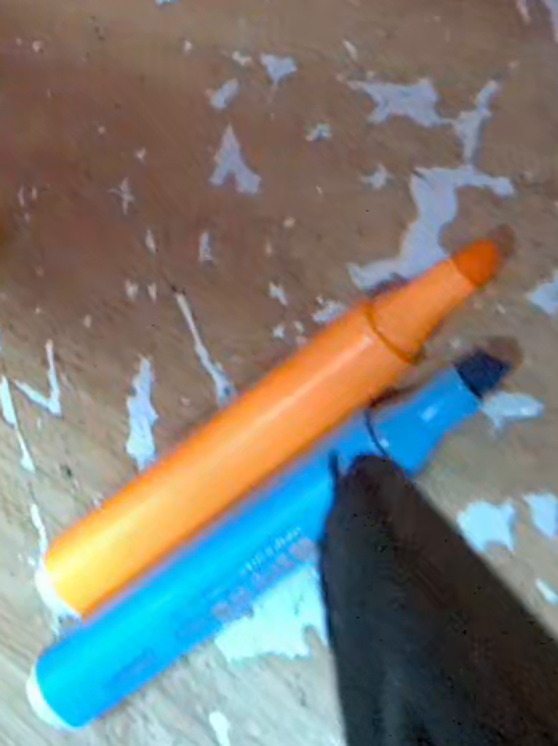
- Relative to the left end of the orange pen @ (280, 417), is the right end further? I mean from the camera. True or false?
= false
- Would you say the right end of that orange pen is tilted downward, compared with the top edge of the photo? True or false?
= false
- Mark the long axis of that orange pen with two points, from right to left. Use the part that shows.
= (509, 237) and (49, 597)
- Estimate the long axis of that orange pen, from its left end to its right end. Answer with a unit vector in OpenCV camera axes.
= x=0.76, y=-0.57, z=-0.33
